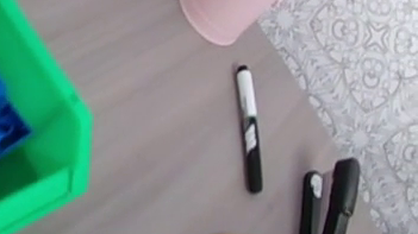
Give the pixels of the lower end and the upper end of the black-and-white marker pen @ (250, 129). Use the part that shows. (254, 193) and (242, 65)
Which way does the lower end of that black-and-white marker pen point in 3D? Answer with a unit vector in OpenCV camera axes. x=0.08, y=0.88, z=-0.46
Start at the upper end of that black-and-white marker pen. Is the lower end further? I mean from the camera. No.
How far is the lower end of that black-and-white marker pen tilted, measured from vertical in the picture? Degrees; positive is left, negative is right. -5
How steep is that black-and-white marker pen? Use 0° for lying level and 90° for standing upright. 1°.
